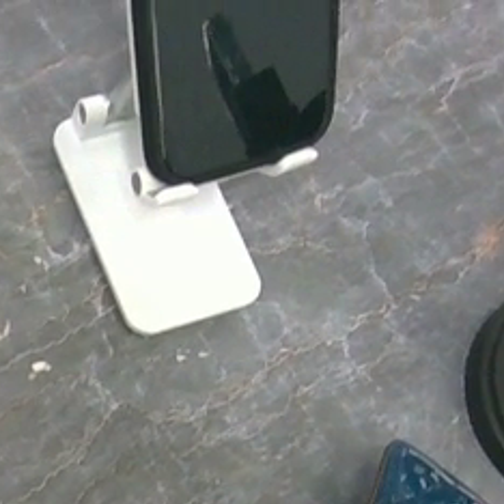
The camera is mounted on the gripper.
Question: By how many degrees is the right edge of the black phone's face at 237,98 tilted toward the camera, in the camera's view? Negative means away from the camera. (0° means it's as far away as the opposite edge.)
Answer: -31

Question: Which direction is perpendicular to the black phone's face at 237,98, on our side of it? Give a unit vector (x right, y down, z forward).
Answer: [0.53, 0.23, -0.81]

